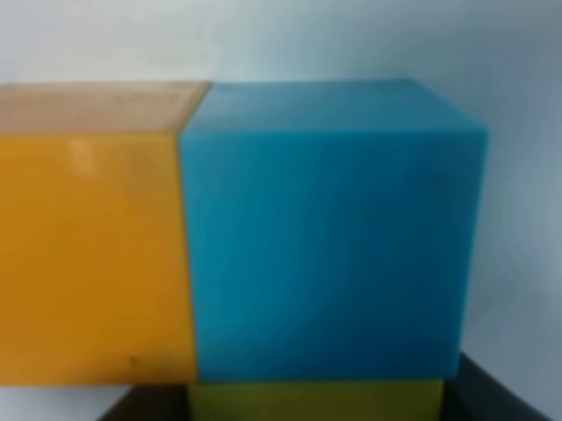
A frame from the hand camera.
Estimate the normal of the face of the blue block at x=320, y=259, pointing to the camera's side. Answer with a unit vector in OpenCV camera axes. (0.06, 0.38, -0.92)
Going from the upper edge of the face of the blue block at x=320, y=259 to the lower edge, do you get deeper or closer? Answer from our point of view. deeper
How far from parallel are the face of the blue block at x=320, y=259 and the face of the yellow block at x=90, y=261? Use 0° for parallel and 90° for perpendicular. 3 degrees
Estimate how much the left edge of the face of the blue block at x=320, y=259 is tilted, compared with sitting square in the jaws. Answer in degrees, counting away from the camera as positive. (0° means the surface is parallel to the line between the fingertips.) -3
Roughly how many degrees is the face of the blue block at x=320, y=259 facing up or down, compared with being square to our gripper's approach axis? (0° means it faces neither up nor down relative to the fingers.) 1 degree down
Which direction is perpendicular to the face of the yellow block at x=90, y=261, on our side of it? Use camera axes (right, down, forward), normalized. (0.02, 0.39, -0.92)
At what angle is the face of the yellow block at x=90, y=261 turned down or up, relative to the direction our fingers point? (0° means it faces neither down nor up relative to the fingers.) 1 degree down
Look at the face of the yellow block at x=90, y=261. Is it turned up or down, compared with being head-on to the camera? down
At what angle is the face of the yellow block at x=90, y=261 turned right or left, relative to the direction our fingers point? 1 degree right
